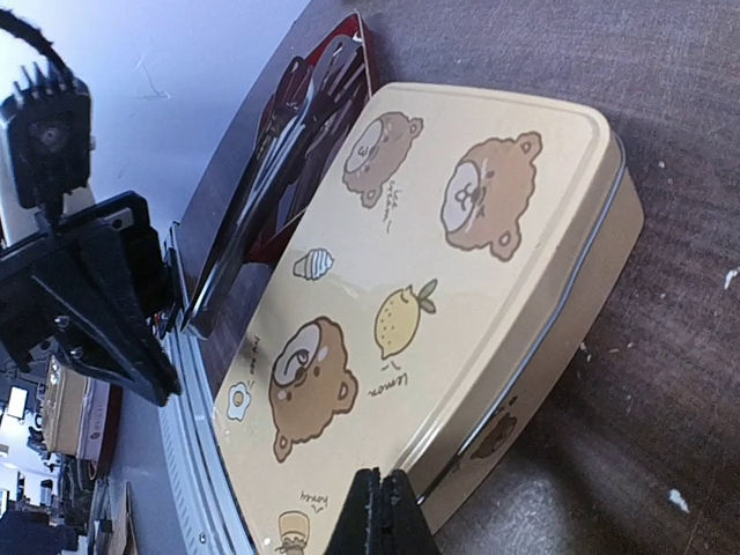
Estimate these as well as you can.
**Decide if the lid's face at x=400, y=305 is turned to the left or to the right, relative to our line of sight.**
to the left

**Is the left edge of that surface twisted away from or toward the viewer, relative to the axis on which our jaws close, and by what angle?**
43 degrees away from the viewer

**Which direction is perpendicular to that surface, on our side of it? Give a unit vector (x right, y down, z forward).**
[-0.71, -0.30, -0.64]

